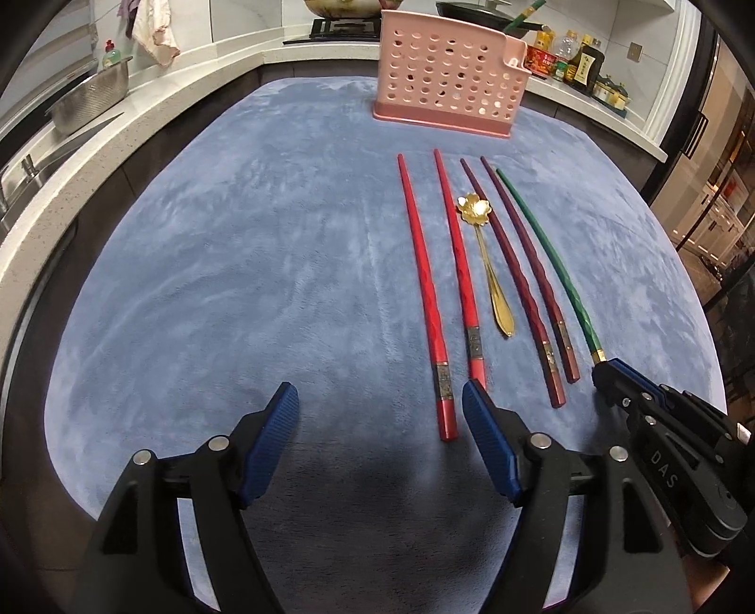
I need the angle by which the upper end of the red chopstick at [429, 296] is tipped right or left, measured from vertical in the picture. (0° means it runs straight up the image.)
left by 10 deg
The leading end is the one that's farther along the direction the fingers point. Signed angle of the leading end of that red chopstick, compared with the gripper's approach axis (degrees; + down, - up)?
-43
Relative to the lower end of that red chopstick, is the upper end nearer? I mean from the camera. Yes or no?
no
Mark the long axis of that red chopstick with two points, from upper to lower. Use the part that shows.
[399, 154] and [449, 441]
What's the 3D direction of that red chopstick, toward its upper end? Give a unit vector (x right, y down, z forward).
[-0.05, -0.85, 0.52]
